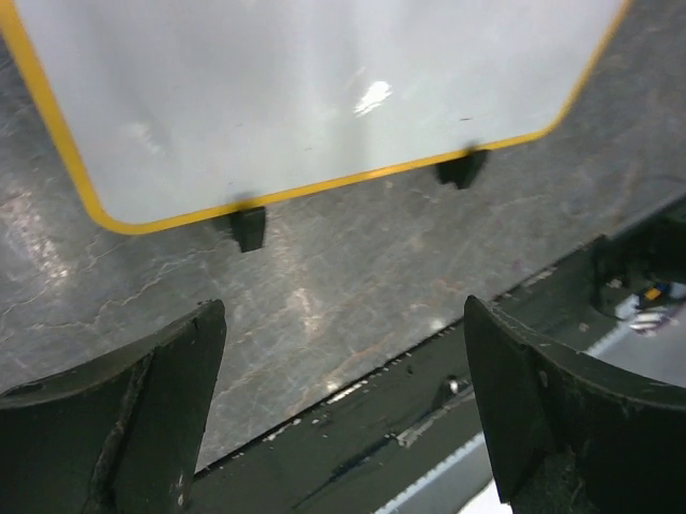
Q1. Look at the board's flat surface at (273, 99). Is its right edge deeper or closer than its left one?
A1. deeper

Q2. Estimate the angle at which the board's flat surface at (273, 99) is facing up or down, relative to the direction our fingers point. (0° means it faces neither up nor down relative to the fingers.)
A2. down by 3°

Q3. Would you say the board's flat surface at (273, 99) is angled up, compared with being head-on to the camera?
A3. no

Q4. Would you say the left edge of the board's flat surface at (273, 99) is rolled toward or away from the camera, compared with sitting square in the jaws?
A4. toward

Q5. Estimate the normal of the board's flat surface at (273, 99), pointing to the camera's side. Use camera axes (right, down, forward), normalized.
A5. [0.45, 0.71, -0.54]

